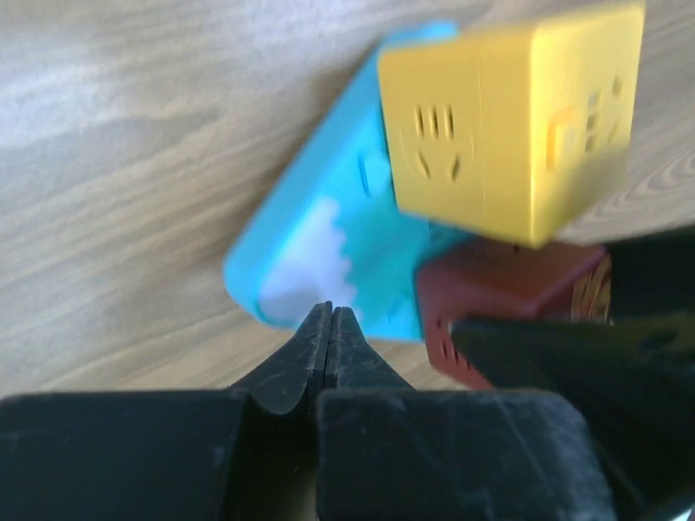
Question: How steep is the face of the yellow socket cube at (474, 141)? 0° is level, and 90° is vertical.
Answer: 73°.

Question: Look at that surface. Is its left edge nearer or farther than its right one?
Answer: Farther.

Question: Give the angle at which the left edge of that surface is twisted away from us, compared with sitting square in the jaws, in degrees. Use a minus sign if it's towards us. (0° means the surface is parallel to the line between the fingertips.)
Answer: 49

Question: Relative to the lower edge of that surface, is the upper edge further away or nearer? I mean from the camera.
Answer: Nearer.

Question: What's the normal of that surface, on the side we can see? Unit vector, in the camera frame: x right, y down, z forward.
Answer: x=-0.75, y=0.43, z=-0.50

